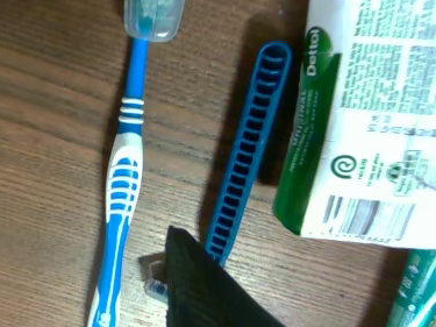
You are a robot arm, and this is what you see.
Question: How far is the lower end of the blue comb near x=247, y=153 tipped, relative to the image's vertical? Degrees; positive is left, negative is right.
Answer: 17

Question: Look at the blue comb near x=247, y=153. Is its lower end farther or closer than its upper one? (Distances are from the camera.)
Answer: farther

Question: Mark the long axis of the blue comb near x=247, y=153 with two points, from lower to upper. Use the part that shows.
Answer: x=212, y=261 and x=281, y=41

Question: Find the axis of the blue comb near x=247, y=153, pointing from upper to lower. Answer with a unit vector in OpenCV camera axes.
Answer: [-0.27, 0.93, 0.25]

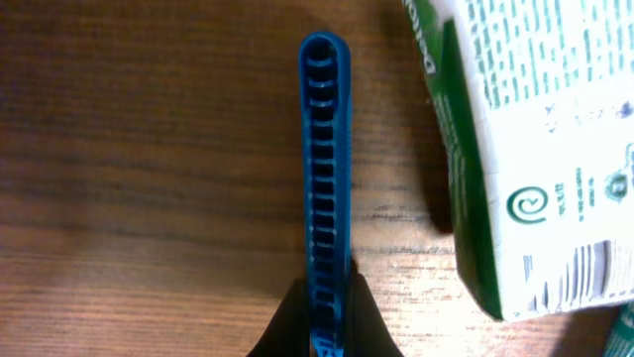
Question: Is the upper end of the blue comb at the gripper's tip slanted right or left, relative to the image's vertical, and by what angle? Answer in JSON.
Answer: {"direction": "left", "degrees": 1}

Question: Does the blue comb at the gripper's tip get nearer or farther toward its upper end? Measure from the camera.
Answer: nearer

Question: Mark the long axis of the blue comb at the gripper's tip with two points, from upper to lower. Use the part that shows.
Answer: x=325, y=31 and x=329, y=356

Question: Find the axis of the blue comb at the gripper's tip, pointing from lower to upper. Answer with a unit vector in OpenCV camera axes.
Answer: [-0.02, -0.97, -0.26]

